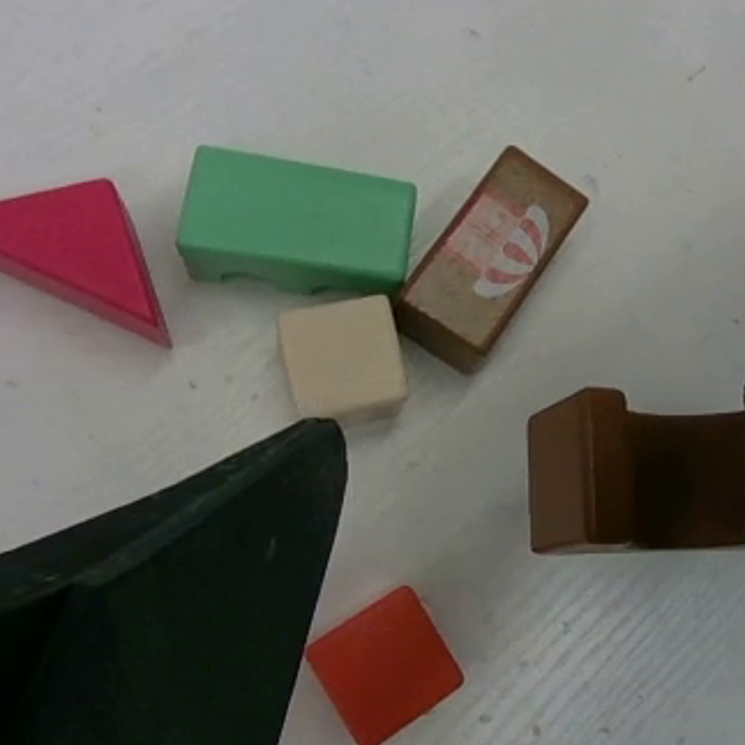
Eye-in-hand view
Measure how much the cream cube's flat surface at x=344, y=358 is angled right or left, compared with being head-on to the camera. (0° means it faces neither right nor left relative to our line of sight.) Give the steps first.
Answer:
Normal (right, down, forward): x=0.06, y=-0.14, z=-0.99
Result: Right by 2°.
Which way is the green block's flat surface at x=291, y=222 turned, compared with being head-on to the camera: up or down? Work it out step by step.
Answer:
Normal (right, down, forward): x=0.14, y=-0.22, z=-0.97
Result: Up.
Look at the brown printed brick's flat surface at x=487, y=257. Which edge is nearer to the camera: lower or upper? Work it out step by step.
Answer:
Normal (right, down, forward): x=0.14, y=-0.11, z=-0.99
Result: Lower.
